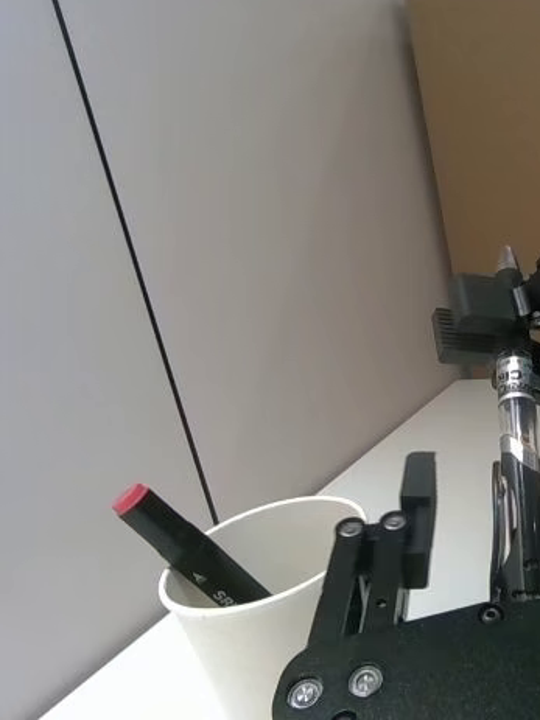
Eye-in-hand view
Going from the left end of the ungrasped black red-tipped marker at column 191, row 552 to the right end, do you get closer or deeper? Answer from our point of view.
deeper

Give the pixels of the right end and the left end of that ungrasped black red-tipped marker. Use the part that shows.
column 257, row 609 and column 122, row 493

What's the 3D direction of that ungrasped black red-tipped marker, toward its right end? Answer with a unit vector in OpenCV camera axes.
x=0.66, y=0.74, z=0.13

